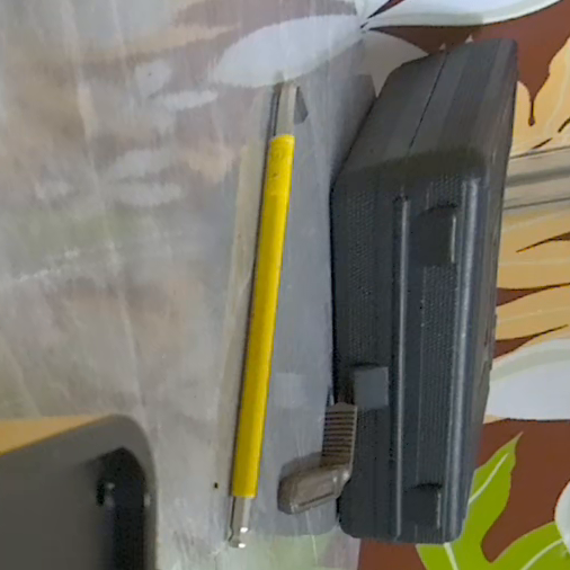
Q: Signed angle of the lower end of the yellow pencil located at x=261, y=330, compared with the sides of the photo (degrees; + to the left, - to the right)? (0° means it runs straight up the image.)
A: 6
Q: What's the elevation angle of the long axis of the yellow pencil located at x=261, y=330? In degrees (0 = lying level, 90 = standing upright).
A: 0 degrees
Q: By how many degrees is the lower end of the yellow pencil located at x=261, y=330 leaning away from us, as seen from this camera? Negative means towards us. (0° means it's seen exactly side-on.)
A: -15
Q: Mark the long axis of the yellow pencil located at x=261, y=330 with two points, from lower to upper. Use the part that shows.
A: x=238, y=546 and x=288, y=84
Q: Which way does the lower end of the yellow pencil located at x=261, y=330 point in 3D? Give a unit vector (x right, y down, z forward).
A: [-0.02, 0.96, -0.28]
